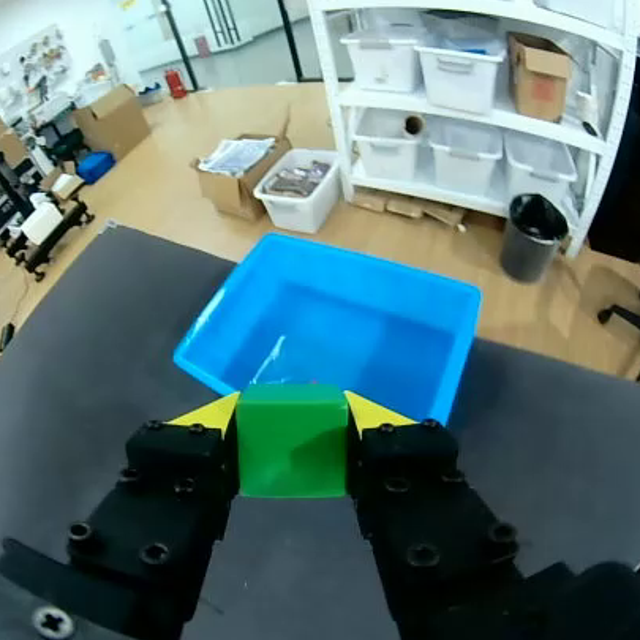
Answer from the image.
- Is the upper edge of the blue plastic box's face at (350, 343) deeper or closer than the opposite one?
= Deeper.
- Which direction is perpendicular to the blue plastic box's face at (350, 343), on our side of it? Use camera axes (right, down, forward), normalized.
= [-0.18, -0.50, -0.85]
